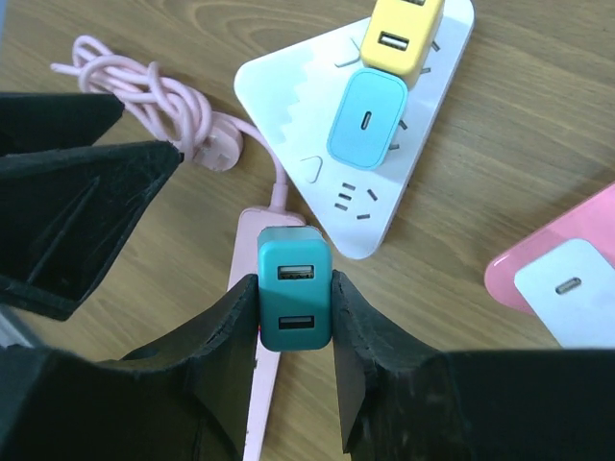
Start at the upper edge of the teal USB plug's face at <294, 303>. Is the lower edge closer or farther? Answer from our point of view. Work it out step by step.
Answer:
Normal (right, down, forward): (0.05, 0.10, -0.99)
Result: Farther.
